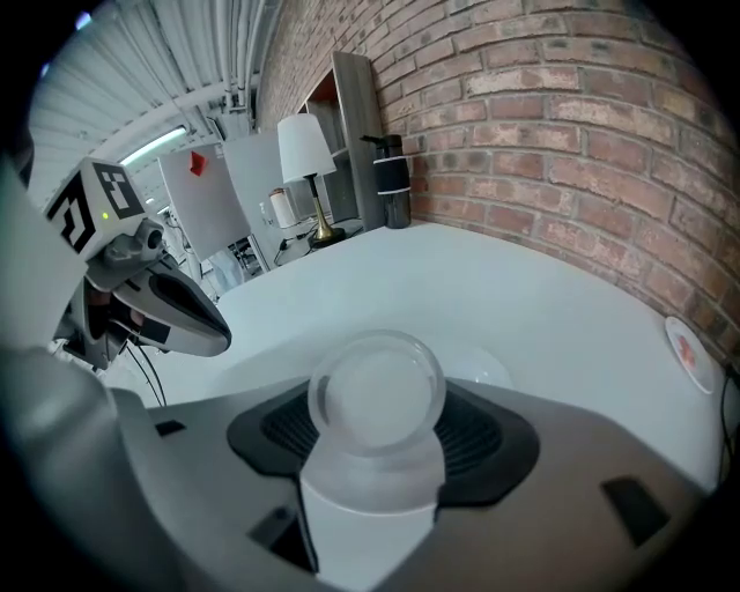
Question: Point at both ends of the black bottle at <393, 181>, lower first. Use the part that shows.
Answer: <399, 228> and <385, 132>

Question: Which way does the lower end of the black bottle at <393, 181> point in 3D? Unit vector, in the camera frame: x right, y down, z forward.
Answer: x=0.20, y=0.78, z=0.59

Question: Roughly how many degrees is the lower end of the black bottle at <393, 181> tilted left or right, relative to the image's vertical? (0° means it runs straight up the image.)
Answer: 9° right

